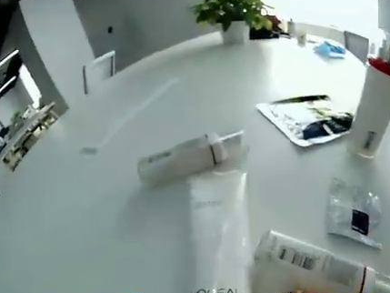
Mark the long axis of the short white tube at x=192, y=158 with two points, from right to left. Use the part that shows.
x=246, y=142 and x=139, y=176
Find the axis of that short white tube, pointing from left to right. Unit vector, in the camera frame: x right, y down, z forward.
(0.95, -0.30, 0.07)
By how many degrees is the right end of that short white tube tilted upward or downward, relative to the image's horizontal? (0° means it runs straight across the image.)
upward by 18 degrees
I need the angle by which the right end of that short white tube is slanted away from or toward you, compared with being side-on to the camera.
away from me by 3 degrees
